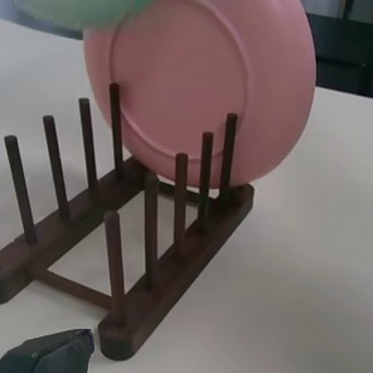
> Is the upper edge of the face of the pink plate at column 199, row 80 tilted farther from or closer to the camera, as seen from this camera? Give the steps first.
Normal (right, down, forward): [-0.45, 0.41, -0.80]
Result: closer
